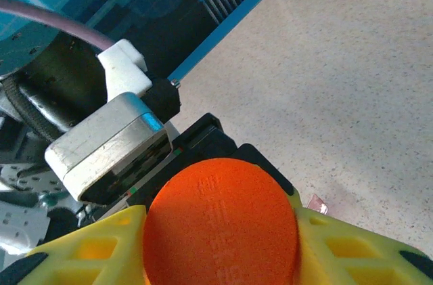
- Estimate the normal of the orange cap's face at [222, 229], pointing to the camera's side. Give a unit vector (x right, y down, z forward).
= (-0.05, -0.49, -0.87)
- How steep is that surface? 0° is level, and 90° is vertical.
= 28°.
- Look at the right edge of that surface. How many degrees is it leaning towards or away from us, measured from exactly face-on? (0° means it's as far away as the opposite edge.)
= 2° towards.
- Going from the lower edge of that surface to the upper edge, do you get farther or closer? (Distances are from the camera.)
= Farther.
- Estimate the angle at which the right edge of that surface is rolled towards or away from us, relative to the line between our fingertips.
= 2° towards.
